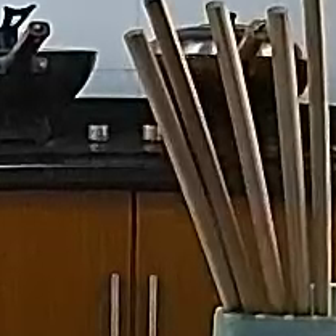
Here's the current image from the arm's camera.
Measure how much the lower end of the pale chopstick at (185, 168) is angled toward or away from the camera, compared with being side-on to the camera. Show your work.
Ends: lower (234, 310); upper (132, 28)
Axis, upper to lower (right, down, forward): x=0.31, y=0.87, z=0.38
Result: 23 deg away

